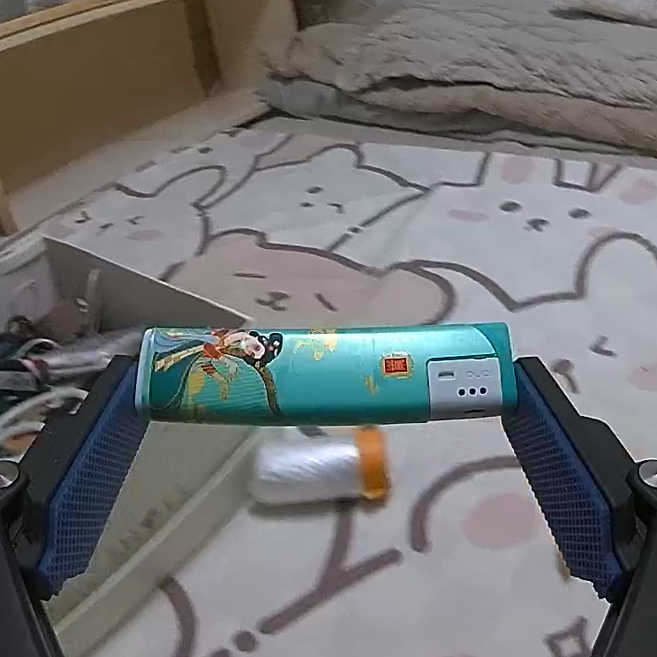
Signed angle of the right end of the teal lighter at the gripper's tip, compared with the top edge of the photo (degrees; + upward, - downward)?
-1
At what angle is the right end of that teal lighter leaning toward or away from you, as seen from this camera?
Toward me by 1°.
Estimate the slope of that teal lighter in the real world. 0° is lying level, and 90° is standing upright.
9°.
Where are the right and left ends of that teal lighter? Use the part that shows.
515,373 and 136,369
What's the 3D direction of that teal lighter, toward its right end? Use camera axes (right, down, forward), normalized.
[1.00, 0.01, -0.02]
